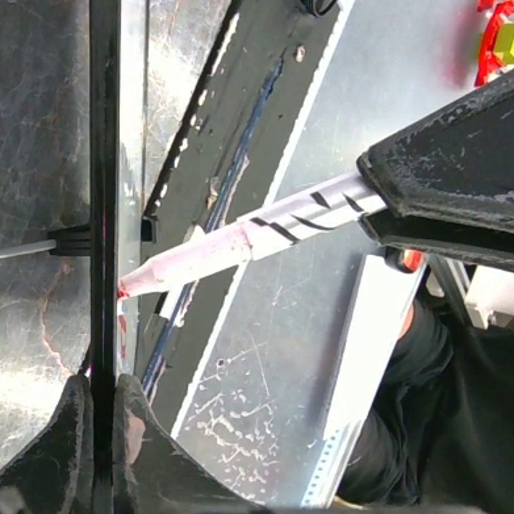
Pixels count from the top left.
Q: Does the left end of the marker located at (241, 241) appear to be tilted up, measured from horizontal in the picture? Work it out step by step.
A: Ends: left (117, 291); right (378, 186)
Result: No
